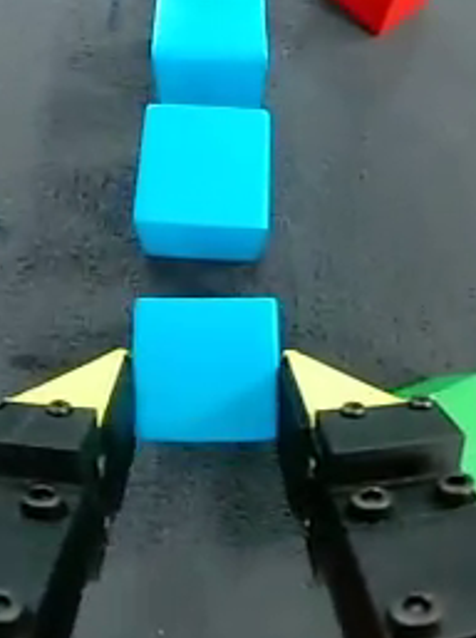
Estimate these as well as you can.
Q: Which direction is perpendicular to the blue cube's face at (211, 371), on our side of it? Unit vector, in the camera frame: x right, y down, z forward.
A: [0.09, -0.21, -0.97]
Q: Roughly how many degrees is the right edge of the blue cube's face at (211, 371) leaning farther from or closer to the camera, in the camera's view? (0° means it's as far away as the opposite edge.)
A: farther by 3°
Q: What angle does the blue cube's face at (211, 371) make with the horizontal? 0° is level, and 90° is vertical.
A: 5°
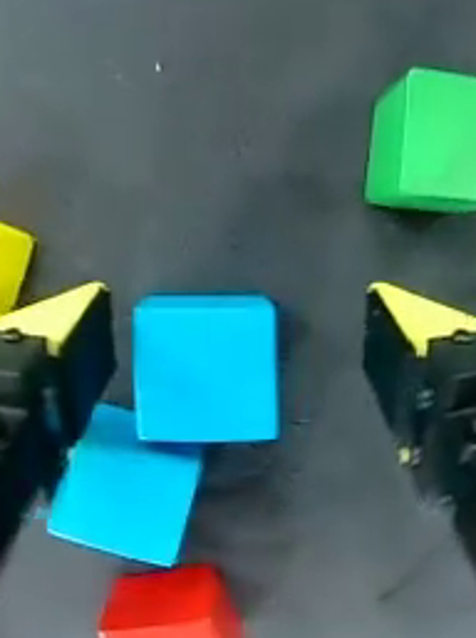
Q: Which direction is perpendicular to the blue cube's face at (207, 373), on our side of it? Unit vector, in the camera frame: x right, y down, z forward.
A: [0.05, 0.06, -1.00]
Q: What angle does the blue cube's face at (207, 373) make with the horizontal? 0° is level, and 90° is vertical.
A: 5°
